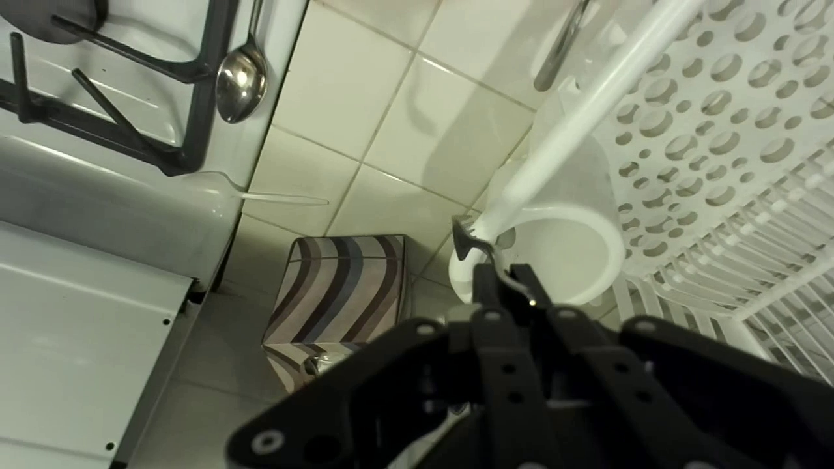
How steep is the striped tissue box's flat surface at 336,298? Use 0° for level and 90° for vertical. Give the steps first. Normal (right, down, forward): [-0.09, -0.71, -0.70]
Up: [-0.07, 0.67, -0.74]
Result: 87 degrees.
